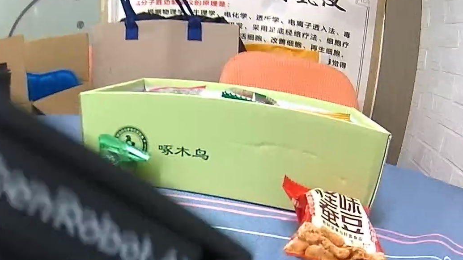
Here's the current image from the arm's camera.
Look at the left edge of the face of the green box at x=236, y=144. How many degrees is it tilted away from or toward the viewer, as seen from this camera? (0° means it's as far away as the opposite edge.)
8 deg away from the viewer.
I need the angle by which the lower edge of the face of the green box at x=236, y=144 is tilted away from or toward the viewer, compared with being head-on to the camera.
15 deg away from the viewer.
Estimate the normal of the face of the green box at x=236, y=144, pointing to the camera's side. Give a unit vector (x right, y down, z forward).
(-0.15, 0.21, -0.97)
